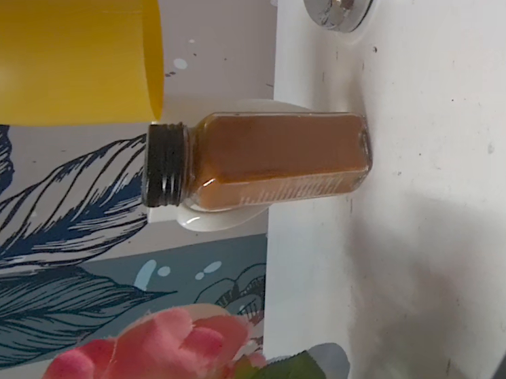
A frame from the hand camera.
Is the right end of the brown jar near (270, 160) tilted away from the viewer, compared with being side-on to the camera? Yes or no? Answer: yes
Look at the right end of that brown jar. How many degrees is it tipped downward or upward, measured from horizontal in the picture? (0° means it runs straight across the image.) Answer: 4° up
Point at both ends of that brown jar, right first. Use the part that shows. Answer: (371, 152) and (143, 170)
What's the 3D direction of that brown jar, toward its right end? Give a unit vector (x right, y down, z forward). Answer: [0.99, -0.05, 0.11]
